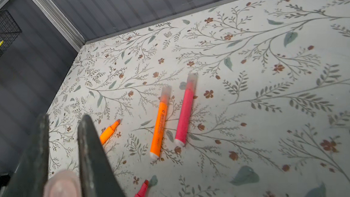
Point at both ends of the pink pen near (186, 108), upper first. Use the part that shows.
(193, 72) and (179, 146)
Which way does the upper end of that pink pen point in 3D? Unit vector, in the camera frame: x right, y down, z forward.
(0.26, -0.83, 0.48)
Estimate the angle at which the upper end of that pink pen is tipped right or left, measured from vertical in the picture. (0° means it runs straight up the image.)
11° right
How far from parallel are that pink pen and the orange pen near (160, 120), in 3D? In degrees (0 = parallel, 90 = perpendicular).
5°
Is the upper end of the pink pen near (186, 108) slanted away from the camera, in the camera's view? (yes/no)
Yes
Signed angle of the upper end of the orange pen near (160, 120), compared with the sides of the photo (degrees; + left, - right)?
-10
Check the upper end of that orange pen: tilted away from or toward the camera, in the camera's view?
Away from the camera
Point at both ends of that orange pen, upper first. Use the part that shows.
(167, 85) and (153, 159)
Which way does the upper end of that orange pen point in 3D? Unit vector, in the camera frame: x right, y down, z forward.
(0.19, -0.83, 0.53)
